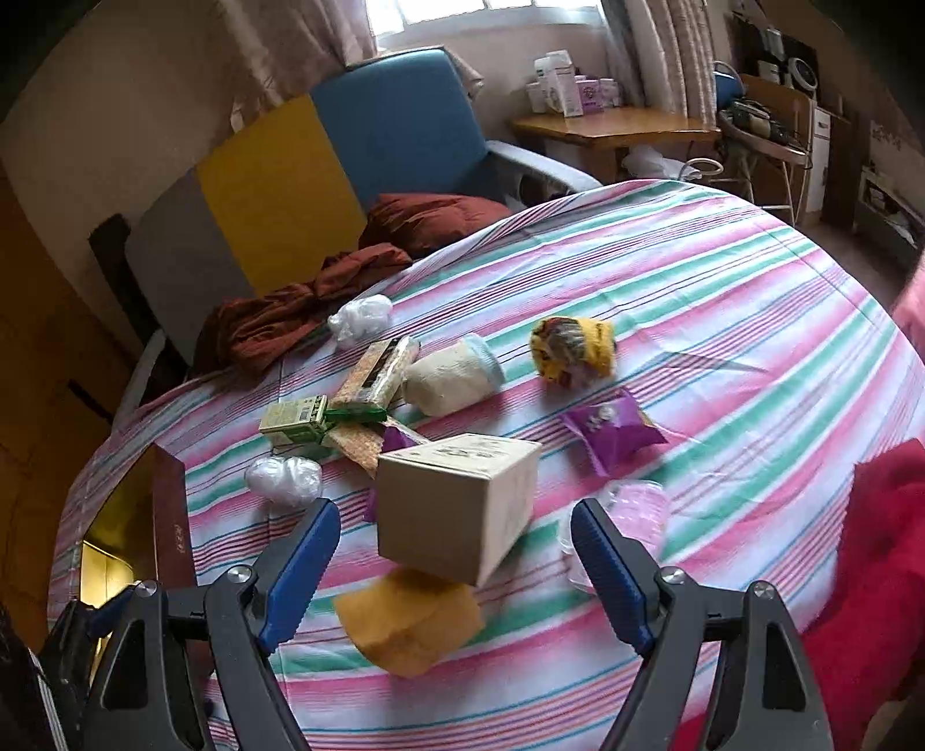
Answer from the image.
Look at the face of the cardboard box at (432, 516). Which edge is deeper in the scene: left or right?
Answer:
left
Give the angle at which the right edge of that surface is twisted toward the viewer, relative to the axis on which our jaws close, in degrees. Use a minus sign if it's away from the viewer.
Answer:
24
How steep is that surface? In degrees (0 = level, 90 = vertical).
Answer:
41 degrees
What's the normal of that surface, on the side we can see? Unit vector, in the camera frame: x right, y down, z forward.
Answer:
(-0.38, 0.01, -0.92)
